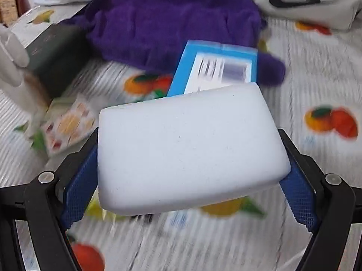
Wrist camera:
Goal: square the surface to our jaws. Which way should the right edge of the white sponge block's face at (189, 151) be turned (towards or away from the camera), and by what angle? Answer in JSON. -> {"turn": "away", "degrees": 5}
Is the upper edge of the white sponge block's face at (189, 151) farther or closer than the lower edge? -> Farther
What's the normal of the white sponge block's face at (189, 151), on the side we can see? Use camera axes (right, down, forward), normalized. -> [-0.12, -0.38, -0.92]
